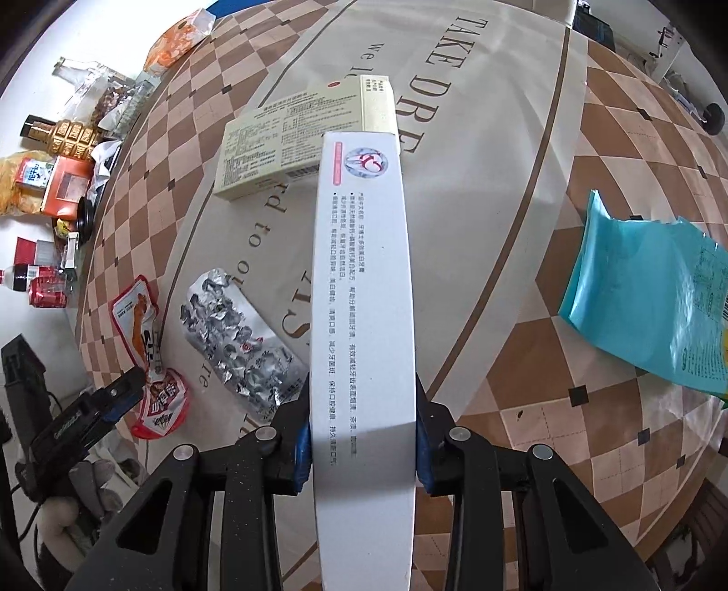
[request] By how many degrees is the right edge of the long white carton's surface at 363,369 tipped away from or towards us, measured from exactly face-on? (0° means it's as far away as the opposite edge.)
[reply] Away from us by 3 degrees
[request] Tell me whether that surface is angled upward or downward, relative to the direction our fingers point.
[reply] Upward
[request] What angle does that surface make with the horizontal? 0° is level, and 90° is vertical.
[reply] 22 degrees
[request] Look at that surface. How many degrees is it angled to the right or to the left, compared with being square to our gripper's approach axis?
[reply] To the right by 3 degrees
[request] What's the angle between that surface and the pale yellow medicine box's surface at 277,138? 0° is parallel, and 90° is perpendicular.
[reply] 23 degrees
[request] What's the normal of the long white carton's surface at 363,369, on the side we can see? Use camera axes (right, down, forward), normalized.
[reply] [0.05, -0.27, -0.96]
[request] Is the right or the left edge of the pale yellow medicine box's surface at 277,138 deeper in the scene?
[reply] The left edge
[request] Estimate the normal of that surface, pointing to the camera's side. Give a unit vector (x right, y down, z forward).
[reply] [-0.28, -0.02, -0.96]
